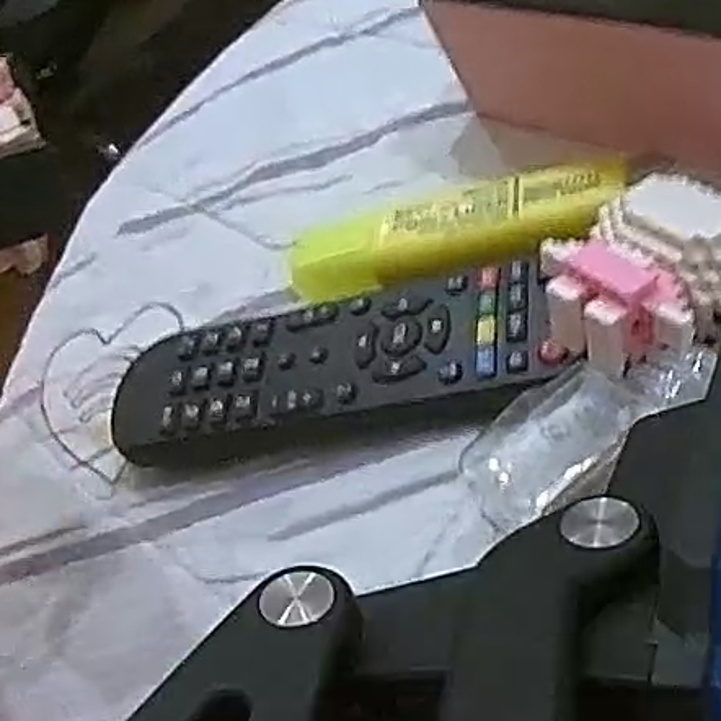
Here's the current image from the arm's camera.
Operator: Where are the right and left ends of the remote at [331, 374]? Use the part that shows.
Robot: [559, 322] and [105, 419]
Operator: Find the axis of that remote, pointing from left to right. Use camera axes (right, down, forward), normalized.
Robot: (0.88, -0.21, -0.42)
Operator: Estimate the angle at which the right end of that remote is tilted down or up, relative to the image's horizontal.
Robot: 12 degrees up
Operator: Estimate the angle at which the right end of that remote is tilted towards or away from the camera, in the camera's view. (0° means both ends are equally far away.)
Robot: 28 degrees towards the camera
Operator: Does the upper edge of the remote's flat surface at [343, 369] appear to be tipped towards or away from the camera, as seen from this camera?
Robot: away from the camera
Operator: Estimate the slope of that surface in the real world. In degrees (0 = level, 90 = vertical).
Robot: 4 degrees
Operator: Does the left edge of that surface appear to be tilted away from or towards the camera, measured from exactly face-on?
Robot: away from the camera
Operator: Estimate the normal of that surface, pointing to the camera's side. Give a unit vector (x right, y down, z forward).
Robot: (-0.46, -0.61, -0.65)
